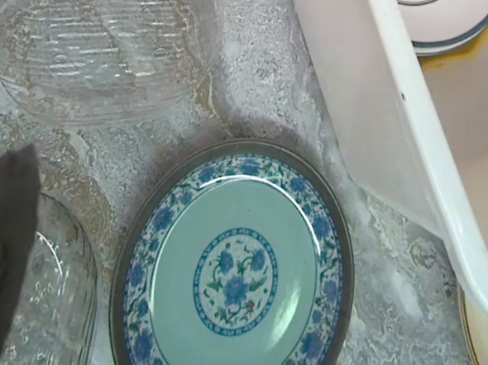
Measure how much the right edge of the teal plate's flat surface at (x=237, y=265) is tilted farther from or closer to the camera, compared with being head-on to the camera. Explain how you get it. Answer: Normal (right, down, forward): [0.22, 0.14, -0.97]
Result: Farther from the camera by 13°.
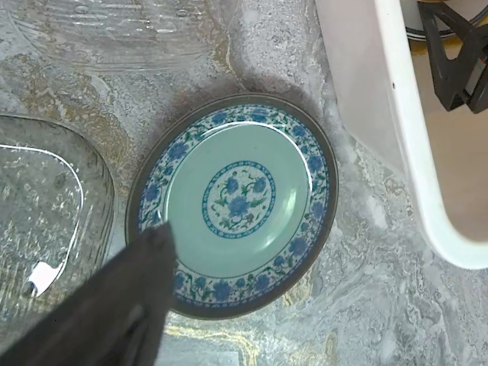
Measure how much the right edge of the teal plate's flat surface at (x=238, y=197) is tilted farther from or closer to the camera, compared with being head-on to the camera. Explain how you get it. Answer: Normal (right, down, forward): [0.16, 0.29, -0.94]
Result: Farther from the camera by 10°.
